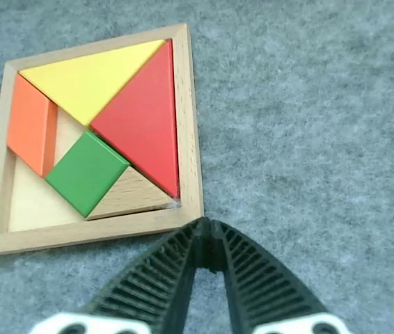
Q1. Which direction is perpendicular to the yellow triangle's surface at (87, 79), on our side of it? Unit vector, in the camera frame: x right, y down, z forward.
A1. [-0.27, -0.32, -0.91]

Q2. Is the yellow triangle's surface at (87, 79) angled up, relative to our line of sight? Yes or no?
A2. Yes

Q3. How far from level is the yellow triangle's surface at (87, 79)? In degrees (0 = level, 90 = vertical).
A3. 1 deg

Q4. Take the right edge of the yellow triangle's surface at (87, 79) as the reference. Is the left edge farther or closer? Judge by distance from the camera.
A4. Farther

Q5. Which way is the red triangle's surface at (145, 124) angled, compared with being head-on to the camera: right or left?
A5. Left

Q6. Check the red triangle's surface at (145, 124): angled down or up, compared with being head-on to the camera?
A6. Up

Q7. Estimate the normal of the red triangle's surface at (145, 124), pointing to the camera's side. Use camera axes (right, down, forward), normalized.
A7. [-0.26, -0.30, -0.92]

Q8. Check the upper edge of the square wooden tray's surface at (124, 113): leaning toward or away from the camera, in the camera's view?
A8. Away

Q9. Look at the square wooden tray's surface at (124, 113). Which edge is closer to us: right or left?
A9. Right

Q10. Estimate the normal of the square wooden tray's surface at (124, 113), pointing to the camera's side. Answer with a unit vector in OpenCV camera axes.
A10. [-0.27, -0.29, -0.92]

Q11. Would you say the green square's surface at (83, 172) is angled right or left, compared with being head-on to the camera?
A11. Left

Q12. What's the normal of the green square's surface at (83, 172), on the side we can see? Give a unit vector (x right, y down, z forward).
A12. [-0.29, -0.28, -0.91]

